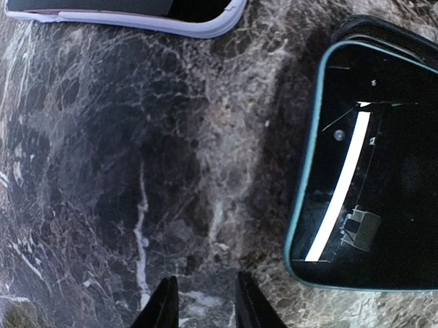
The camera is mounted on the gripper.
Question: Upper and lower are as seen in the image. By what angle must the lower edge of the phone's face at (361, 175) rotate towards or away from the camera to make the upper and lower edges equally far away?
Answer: Turn it towards the camera by 14°

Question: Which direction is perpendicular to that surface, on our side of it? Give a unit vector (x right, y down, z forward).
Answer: (-0.18, 0.19, -0.97)

